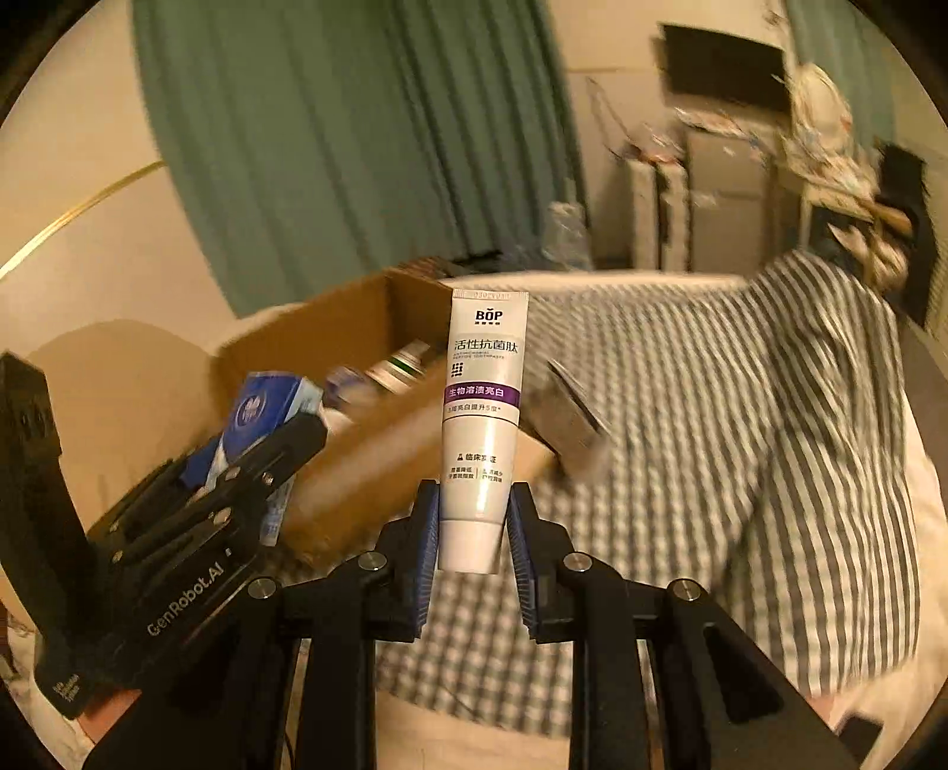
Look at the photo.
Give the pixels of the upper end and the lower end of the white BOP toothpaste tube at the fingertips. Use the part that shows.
(488, 289) and (470, 574)
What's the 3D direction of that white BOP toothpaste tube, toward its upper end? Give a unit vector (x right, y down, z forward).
[0.07, -0.96, 0.28]
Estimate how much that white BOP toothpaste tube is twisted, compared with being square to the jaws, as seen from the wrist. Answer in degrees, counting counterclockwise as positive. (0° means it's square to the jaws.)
-4
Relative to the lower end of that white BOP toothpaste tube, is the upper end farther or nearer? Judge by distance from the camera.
Farther.
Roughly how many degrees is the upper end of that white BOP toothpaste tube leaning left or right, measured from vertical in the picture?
4° right.
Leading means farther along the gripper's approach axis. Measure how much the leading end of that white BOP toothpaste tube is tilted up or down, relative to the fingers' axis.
60° up.
